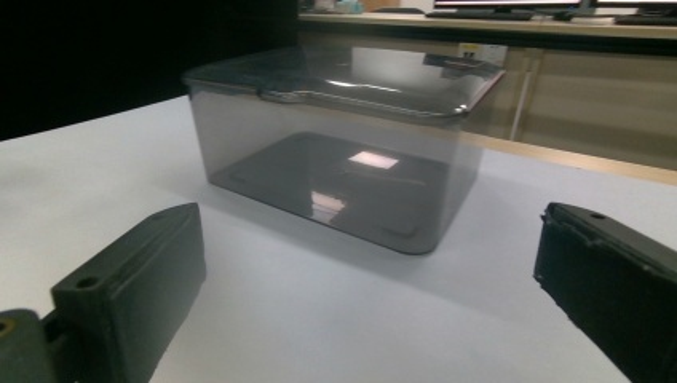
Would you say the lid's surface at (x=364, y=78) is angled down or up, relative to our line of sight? Up
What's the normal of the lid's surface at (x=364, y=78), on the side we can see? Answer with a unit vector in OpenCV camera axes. (-0.01, -0.86, -0.52)
